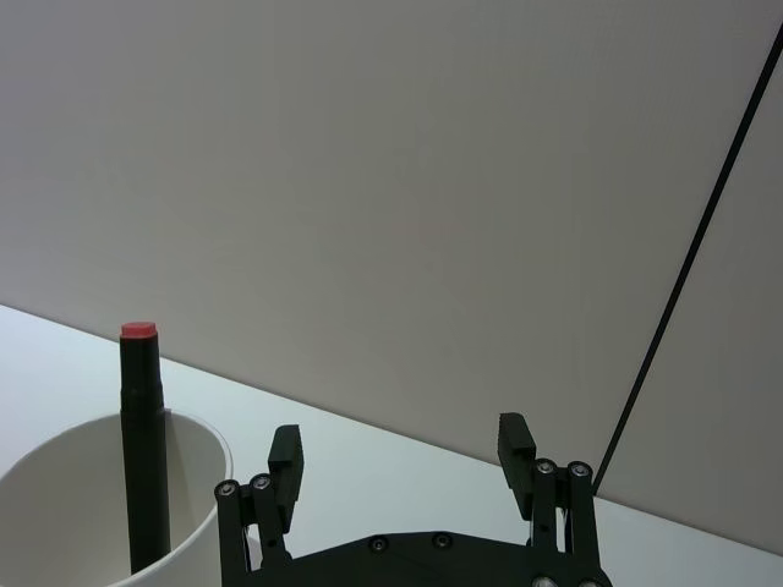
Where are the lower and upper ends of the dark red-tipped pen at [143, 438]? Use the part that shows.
[150, 568] and [138, 322]

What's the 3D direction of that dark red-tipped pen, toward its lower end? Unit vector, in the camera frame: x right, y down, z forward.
(-0.02, 0.99, 0.12)

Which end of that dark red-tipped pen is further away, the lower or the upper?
Lower

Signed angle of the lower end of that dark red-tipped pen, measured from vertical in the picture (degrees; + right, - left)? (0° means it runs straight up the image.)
3

